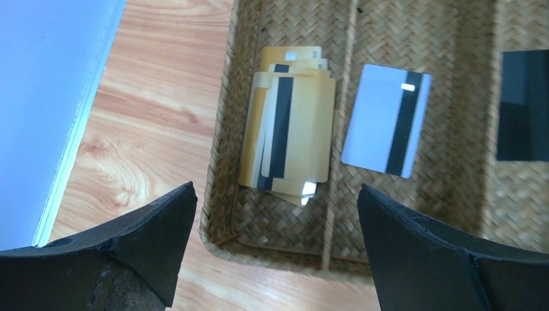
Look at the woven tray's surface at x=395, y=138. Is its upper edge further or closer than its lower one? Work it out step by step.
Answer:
Normal (right, down, forward): x=-0.20, y=-0.14, z=-0.97
Result: further
